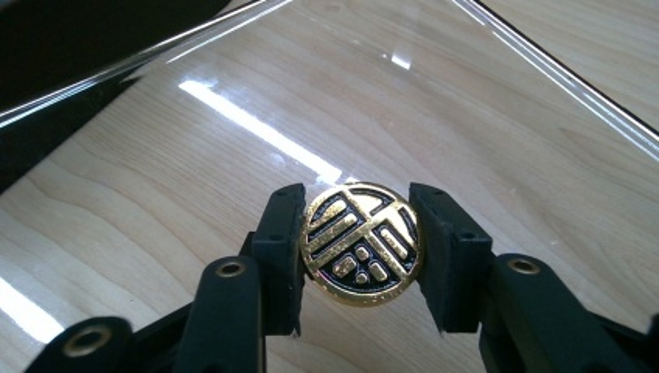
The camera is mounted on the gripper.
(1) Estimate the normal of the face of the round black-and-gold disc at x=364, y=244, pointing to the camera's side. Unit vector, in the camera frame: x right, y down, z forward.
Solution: [-0.02, -0.41, -0.91]
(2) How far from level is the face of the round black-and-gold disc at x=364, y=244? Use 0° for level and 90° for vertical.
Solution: 3 degrees
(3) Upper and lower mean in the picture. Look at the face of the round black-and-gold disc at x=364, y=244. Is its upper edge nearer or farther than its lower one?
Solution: farther
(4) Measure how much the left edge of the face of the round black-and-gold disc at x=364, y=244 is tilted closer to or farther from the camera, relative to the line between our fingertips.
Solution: farther by 2 degrees
